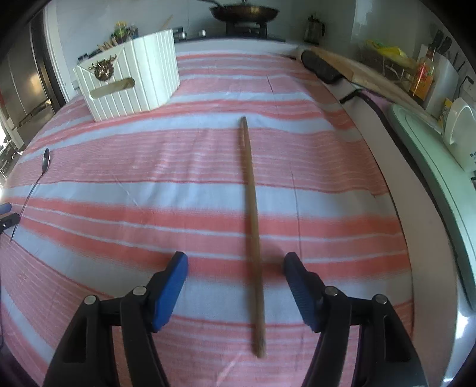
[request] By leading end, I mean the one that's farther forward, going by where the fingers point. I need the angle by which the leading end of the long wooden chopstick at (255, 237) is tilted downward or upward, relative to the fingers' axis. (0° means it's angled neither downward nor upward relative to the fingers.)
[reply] 44 deg up
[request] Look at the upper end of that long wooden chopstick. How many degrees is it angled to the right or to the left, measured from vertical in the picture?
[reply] 4 deg left
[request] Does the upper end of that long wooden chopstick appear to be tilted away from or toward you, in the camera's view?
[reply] Away
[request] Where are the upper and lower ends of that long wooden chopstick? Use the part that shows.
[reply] (243, 116) and (260, 357)
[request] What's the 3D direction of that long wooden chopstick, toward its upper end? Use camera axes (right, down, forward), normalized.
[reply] x=-0.03, y=-0.82, z=0.58
